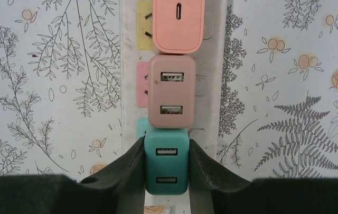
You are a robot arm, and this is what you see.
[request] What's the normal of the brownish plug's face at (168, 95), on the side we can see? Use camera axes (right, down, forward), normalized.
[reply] (0.07, 0.12, -0.99)
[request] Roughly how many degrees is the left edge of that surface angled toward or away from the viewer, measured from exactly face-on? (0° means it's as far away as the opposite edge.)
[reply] 4 degrees toward
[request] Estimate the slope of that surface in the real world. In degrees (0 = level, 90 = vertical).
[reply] 3 degrees
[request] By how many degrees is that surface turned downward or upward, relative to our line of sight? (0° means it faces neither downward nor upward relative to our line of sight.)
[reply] 4 degrees down
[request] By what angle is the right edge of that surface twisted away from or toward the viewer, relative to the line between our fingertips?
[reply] 4 degrees away
